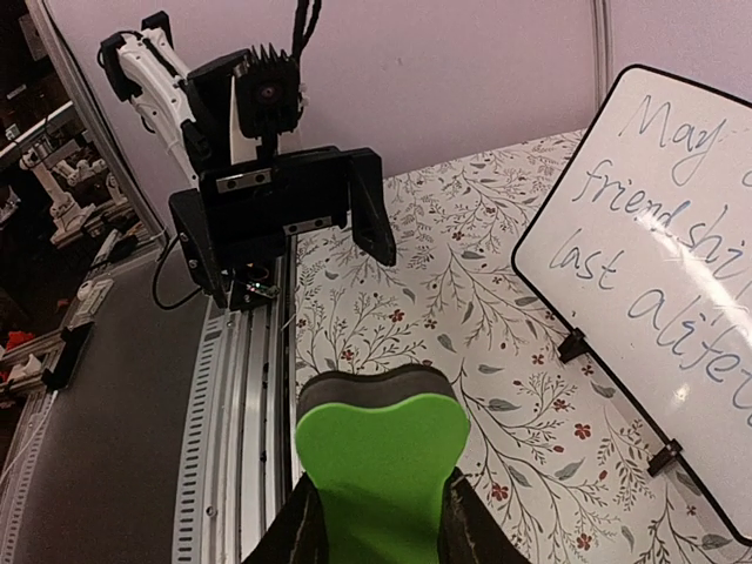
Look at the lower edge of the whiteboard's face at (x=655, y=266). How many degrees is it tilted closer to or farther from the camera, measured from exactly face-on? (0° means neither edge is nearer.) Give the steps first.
Normal (right, down, forward): [-0.84, -0.22, -0.49]
Result: 16° closer.
